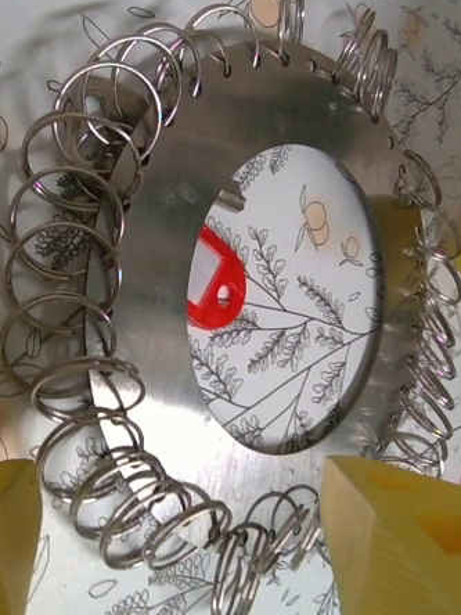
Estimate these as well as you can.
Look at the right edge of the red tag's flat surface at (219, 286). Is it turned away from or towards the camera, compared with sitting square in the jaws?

Away from the camera.

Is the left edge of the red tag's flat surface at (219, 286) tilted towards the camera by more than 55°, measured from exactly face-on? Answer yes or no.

No.

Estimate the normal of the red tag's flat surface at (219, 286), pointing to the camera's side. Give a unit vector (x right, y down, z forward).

[0.66, 0.01, -0.75]

